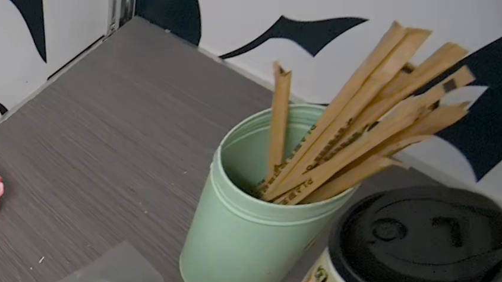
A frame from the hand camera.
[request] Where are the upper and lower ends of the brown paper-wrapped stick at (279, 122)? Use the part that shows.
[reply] (284, 59) and (273, 179)
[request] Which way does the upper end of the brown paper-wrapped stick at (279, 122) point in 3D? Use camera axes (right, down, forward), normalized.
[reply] [-0.07, -0.92, -0.38]
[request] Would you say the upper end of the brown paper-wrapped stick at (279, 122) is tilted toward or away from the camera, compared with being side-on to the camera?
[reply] toward
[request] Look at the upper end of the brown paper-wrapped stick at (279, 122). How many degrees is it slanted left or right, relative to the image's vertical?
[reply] 5° right
